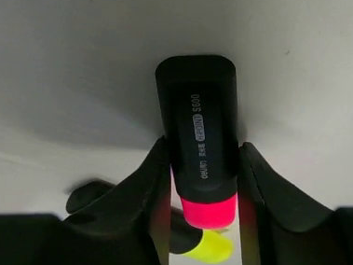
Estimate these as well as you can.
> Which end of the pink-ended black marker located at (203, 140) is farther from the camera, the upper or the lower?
lower
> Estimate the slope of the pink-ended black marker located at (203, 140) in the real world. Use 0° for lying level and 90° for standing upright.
11 degrees
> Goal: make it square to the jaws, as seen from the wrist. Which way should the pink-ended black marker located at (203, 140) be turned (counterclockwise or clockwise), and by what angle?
turn it clockwise by 2 degrees
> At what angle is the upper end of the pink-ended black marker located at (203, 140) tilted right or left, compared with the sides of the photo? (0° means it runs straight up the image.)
left by 4 degrees
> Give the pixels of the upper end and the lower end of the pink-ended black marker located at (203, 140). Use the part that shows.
(197, 55) and (210, 229)
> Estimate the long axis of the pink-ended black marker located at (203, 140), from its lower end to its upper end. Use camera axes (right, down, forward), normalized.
[-0.10, -0.70, -0.70]
